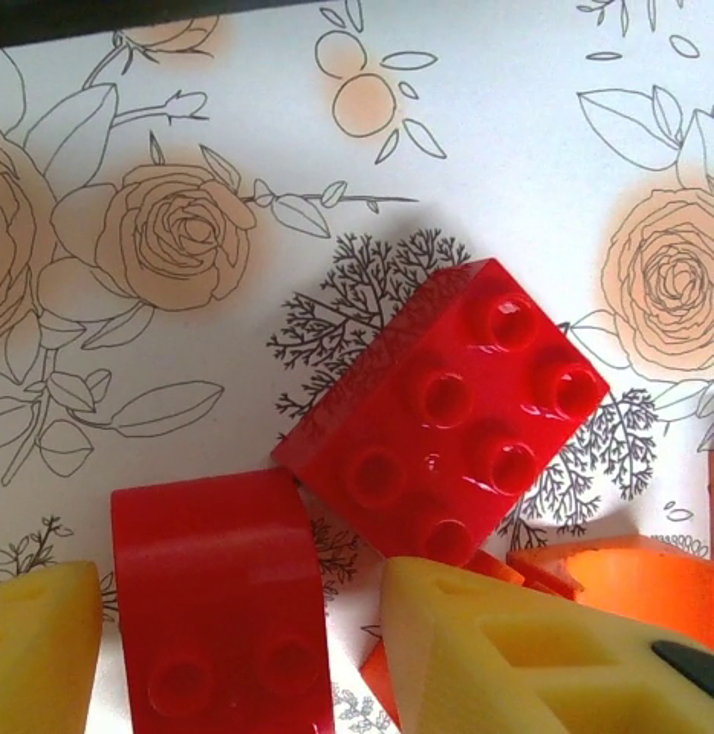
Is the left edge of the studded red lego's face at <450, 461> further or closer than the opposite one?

Closer

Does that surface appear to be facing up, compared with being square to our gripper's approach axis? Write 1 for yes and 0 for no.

1

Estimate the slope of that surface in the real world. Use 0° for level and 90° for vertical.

2°

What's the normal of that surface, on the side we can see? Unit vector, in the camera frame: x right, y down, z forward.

(0.36, 0.02, -0.93)

